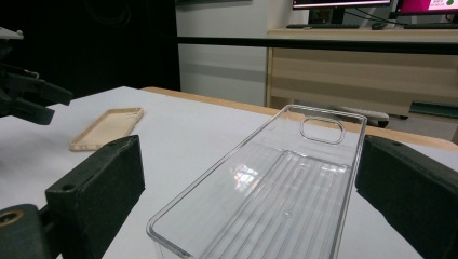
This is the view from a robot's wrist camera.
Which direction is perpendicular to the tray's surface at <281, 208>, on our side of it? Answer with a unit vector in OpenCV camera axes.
[-0.02, -0.91, -0.42]
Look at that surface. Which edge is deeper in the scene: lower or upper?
upper
